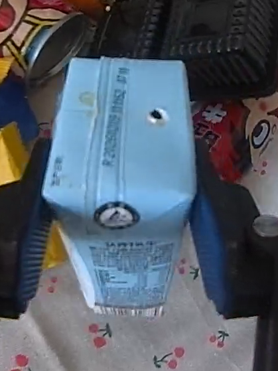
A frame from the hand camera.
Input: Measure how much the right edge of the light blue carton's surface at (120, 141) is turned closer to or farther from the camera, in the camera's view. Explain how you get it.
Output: Normal (right, down, forward): [0.08, -0.45, -0.89]
Result: farther by 3°
